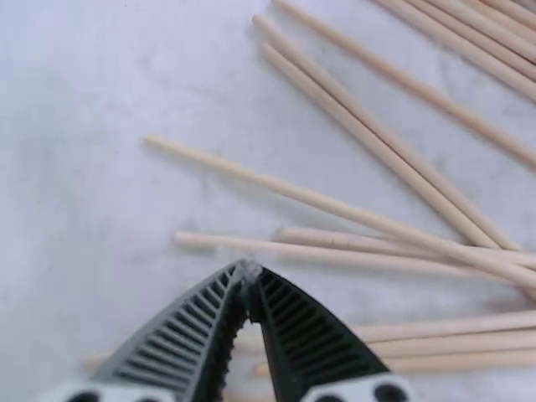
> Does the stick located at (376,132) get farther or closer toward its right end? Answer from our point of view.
closer
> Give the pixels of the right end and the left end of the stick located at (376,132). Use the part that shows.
(504,257) and (256,13)
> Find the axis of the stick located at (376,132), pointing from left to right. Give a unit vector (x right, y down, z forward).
[0.64, 0.73, -0.24]
